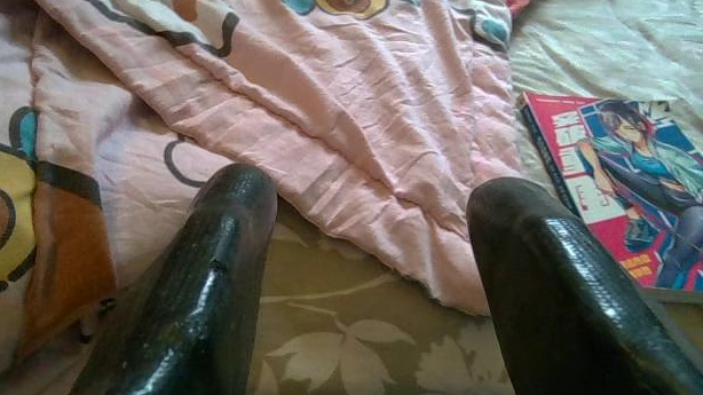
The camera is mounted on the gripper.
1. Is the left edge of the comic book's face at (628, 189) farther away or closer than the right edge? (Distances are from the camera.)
closer
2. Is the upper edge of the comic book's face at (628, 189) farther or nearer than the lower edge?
farther
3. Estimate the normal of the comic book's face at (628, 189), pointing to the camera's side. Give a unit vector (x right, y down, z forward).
[0.14, -0.65, -0.75]
